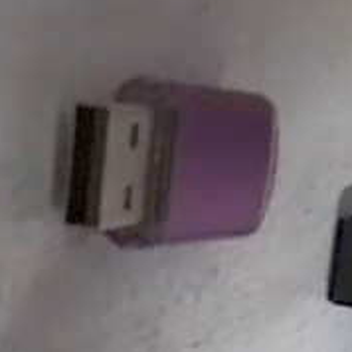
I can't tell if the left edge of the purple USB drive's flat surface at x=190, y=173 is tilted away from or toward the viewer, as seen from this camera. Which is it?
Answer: toward the viewer
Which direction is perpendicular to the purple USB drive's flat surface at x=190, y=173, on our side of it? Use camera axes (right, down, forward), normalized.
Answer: [0.89, 0.10, -0.45]
